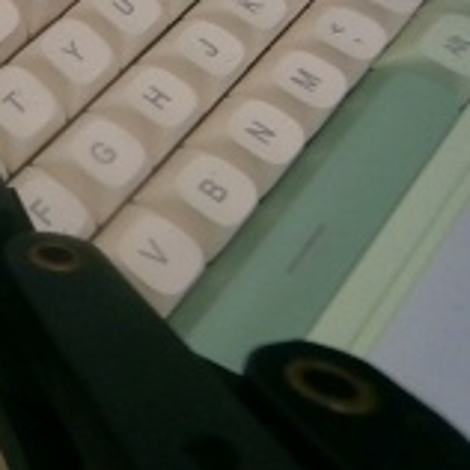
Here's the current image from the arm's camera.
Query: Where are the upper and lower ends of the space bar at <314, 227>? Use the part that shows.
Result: <430, 77> and <210, 361>
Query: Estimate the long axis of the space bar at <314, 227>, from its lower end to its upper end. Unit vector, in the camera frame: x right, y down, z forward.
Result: (0.48, -0.64, 0.60)
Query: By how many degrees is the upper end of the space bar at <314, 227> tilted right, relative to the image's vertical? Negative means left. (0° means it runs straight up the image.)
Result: 38
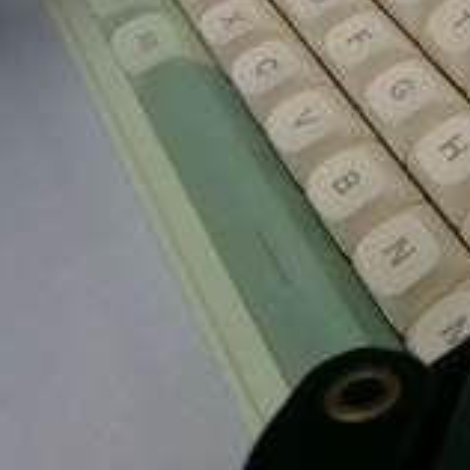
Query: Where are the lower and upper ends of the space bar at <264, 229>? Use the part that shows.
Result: <352, 379> and <175, 72>
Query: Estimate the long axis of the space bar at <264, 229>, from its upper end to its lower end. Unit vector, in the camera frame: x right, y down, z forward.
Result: (0.36, 0.70, -0.62)
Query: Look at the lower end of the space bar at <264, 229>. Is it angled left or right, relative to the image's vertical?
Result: Right.
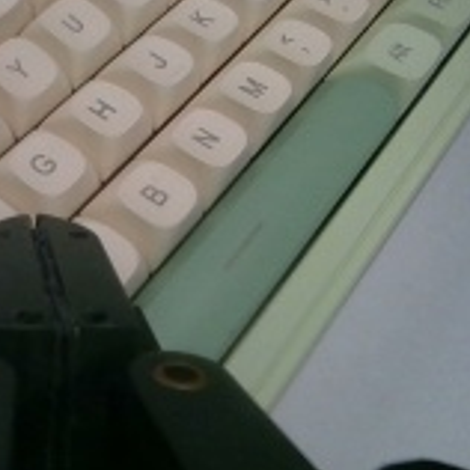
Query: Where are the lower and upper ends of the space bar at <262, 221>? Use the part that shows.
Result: <165, 347> and <371, 78>
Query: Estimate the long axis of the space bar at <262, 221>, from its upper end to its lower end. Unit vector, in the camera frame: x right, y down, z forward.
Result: (-0.46, 0.63, -0.62)
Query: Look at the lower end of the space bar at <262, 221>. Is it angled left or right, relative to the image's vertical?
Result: Left.
